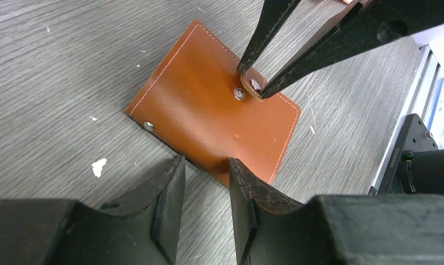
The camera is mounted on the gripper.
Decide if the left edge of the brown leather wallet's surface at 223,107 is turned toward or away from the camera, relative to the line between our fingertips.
Toward the camera
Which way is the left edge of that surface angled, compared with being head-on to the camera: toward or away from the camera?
Toward the camera
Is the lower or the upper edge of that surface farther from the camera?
The upper edge
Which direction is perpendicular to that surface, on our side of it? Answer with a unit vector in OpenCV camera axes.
[0.46, -0.12, -0.88]
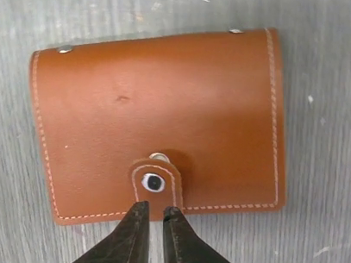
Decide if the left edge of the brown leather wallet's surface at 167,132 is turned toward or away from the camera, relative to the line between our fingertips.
Away from the camera
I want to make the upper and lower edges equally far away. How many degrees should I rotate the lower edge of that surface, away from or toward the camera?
Turn it toward the camera by 9 degrees
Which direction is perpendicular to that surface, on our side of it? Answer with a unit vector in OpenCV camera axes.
[-0.11, 0.16, -0.98]
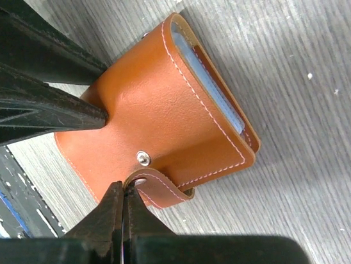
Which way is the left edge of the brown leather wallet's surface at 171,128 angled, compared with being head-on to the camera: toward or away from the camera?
Away from the camera
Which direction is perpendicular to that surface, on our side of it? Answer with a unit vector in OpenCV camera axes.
[-0.41, 0.41, -0.81]
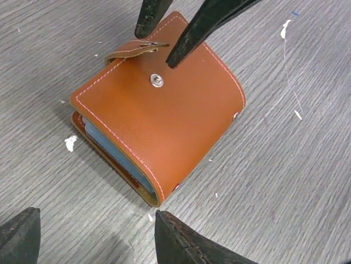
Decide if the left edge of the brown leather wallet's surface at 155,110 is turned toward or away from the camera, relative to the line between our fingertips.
Toward the camera
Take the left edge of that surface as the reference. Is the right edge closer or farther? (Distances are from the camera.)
Farther
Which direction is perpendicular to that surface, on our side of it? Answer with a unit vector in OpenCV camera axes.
[0.51, -0.41, -0.76]
